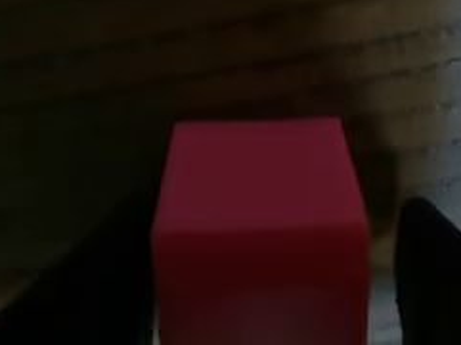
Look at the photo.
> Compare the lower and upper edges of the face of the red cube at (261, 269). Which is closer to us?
The upper edge.
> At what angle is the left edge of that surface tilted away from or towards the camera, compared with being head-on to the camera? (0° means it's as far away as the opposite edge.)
4 degrees towards the camera.
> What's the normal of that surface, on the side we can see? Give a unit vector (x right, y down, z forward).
[0.01, 0.47, -0.88]
